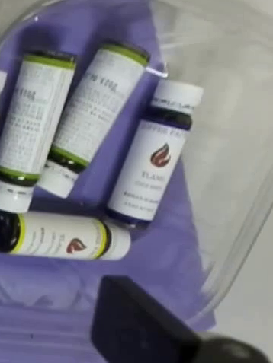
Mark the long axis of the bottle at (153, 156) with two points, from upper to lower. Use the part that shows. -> (180, 82) and (127, 225)
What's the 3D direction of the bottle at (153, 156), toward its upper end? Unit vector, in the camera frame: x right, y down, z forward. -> x=0.29, y=-0.95, z=-0.09
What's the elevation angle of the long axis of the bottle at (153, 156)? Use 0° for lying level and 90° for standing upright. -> 1 degree
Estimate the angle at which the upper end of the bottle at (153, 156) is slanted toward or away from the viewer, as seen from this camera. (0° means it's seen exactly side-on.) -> toward by 3 degrees
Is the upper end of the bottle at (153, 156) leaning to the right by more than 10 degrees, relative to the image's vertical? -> yes
